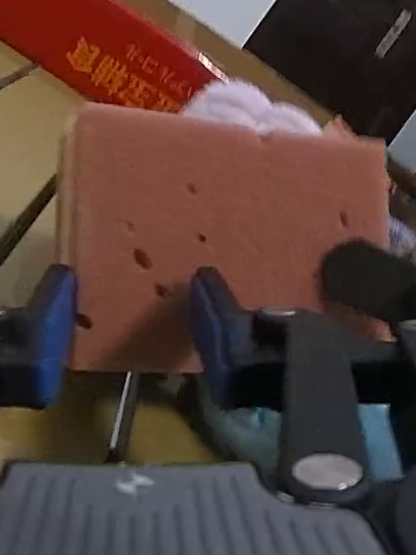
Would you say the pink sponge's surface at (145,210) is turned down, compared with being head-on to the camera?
No.

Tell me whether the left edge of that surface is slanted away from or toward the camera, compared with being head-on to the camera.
Toward.

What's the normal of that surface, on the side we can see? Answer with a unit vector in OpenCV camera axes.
x=0.41, y=-0.08, z=-0.91

